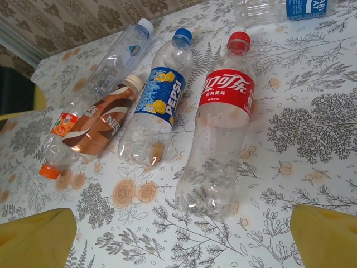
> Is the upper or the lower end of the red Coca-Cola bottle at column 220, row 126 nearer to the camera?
the lower end
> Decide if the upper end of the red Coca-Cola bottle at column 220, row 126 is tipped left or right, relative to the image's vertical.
right
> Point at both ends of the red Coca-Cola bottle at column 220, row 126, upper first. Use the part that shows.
column 242, row 32 and column 200, row 216
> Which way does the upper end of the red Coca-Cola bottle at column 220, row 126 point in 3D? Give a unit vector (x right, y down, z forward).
(0.26, -0.94, 0.24)
